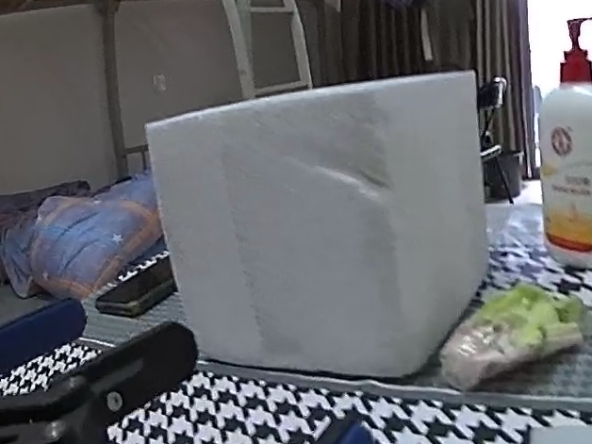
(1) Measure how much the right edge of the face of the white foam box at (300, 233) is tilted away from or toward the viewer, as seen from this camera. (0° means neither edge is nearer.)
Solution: Toward the viewer by 33 degrees
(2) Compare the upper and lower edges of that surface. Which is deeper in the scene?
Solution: The lower edge
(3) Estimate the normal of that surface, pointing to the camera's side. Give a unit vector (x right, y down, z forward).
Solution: (-0.53, 0.30, -0.80)
